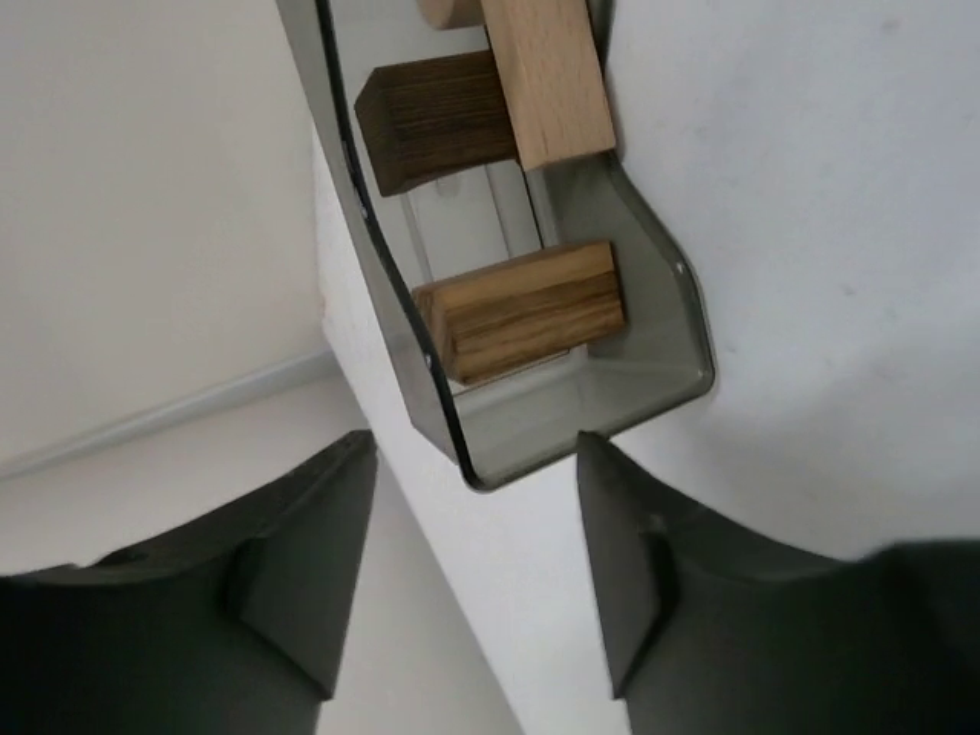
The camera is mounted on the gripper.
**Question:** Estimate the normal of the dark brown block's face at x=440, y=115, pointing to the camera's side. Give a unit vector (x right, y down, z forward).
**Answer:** [0.39, 0.11, -0.91]

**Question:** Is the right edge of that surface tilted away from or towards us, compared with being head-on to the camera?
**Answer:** Away from us.

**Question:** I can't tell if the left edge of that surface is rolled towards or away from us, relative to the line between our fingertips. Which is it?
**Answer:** Towards us.

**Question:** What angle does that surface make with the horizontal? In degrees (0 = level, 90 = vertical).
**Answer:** 87°.

